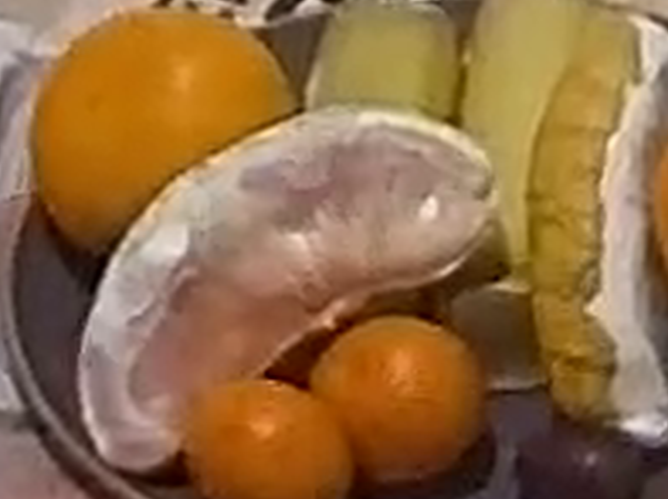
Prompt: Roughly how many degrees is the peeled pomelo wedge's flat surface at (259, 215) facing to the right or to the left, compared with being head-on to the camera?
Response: 9 deg to the left

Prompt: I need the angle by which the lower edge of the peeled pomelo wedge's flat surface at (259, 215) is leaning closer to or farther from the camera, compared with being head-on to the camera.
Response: 14 deg closer to the camera

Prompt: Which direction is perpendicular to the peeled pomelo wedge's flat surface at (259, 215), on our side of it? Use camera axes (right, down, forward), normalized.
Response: x=-0.11, y=-0.22, z=-0.97

